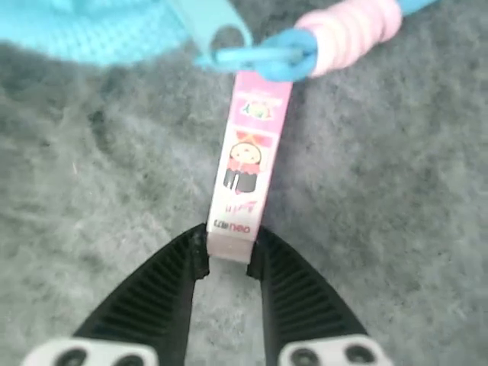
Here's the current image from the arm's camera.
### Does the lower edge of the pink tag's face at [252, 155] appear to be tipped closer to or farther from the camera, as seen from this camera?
Farther.

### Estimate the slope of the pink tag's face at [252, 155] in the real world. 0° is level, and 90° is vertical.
4 degrees.

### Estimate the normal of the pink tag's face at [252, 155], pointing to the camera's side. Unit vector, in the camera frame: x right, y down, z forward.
(-0.01, 0.27, -0.96)

